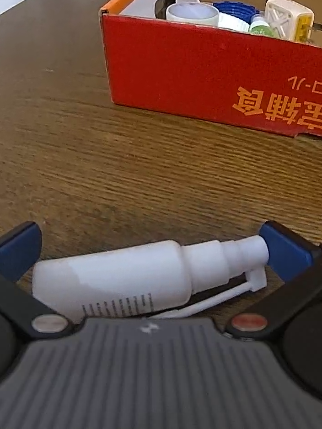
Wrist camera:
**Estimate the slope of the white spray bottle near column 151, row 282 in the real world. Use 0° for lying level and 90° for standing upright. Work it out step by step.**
Ends: right column 270, row 260; left column 32, row 291
Axis, left to right (right, down, forward): (0.97, -0.09, 0.24)
Up: (0.00, -0.58, -0.81)
Result: 8°

